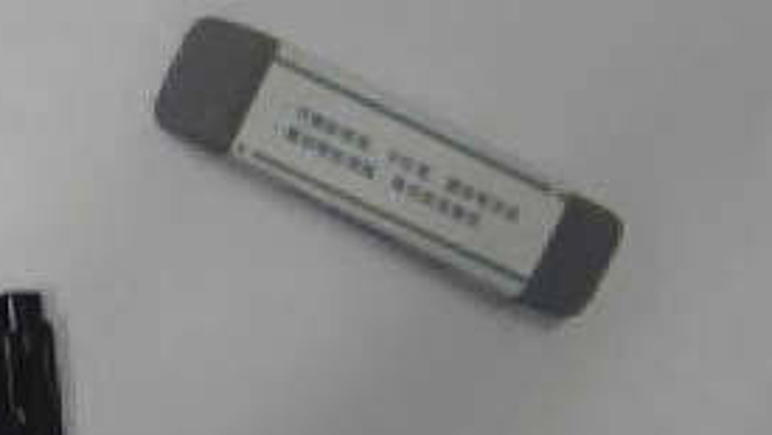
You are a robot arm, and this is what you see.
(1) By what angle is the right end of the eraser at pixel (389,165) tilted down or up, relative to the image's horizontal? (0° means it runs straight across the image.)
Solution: Down by 28 degrees
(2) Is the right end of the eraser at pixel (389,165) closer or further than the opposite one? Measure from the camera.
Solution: Further
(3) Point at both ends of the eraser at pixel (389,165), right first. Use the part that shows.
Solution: (602,279) and (179,52)
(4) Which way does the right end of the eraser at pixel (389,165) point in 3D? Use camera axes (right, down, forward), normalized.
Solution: (0.86, 0.47, 0.20)
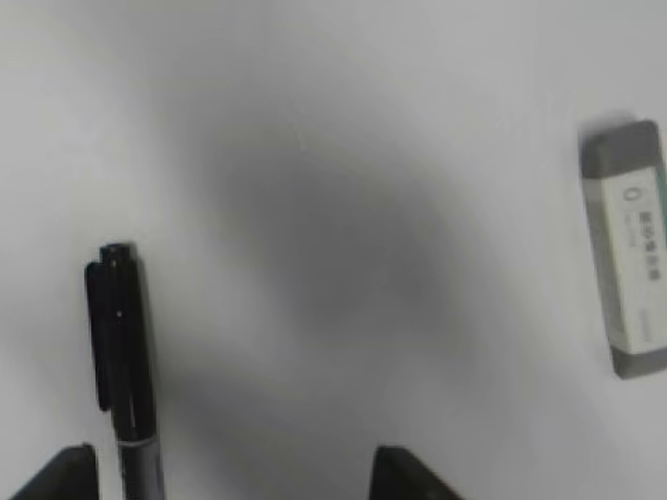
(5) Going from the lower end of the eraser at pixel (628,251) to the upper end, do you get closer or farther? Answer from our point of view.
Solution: Closer
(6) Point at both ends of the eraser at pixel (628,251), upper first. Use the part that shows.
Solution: (616,124) and (640,376)
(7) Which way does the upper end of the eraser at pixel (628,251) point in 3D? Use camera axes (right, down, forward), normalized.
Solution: (-0.19, -0.97, -0.17)
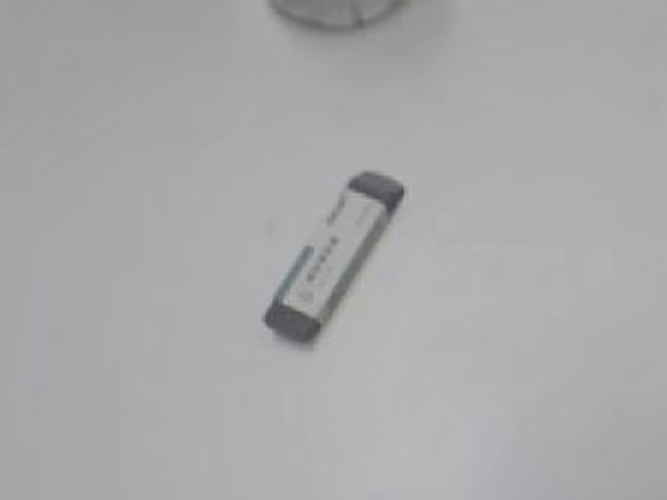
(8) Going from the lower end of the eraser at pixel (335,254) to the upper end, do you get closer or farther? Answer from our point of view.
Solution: Farther
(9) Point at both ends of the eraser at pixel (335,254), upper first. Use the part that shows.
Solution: (385,174) and (283,335)
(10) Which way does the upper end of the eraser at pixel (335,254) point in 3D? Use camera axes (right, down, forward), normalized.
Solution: (0.50, -0.81, 0.31)
